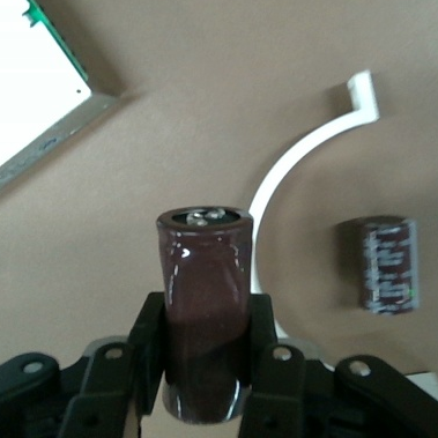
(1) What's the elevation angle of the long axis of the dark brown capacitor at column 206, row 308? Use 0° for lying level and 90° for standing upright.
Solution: 2°
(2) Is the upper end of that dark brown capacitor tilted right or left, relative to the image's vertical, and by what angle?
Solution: Right by 1°
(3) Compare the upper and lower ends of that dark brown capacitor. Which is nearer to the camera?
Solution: Upper
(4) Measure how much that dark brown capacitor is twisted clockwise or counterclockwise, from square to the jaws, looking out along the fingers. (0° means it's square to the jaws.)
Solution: Clockwise by 2°
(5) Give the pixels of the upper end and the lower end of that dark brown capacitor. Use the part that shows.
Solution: column 207, row 206 and column 205, row 423
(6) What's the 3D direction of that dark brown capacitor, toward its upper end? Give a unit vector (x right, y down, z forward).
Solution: [0.01, -0.97, -0.24]
